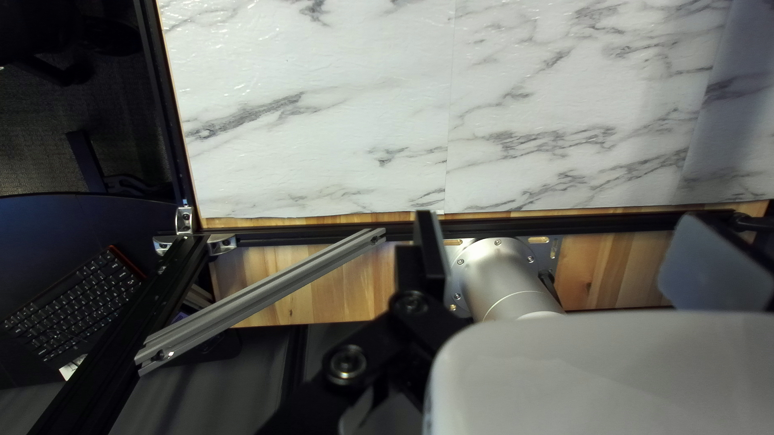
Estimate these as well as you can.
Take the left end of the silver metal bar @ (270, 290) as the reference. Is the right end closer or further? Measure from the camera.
further
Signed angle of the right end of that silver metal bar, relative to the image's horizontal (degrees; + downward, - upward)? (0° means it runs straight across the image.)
-28
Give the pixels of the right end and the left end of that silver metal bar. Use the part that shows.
(384, 229) and (133, 363)
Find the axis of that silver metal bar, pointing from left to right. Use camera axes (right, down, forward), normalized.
x=0.67, y=-0.34, z=0.65
